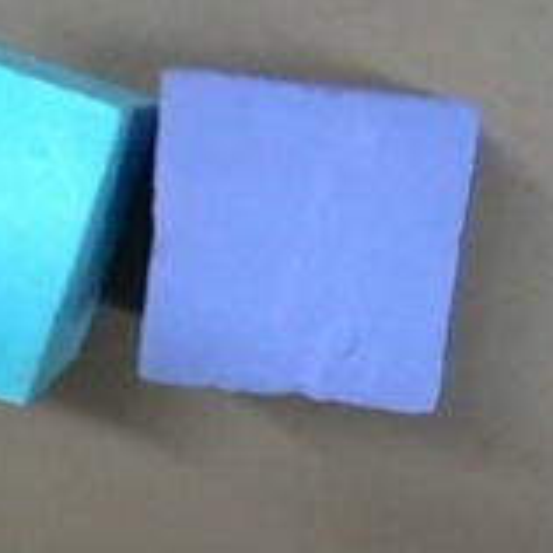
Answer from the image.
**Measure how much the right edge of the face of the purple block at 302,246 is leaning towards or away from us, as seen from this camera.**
Towards us by 2 degrees.

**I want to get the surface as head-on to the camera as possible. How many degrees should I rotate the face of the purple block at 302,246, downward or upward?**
Turn it upward by 8 degrees.

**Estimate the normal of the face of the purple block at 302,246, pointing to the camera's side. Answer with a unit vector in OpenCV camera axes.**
(-0.06, 0.16, -0.99)

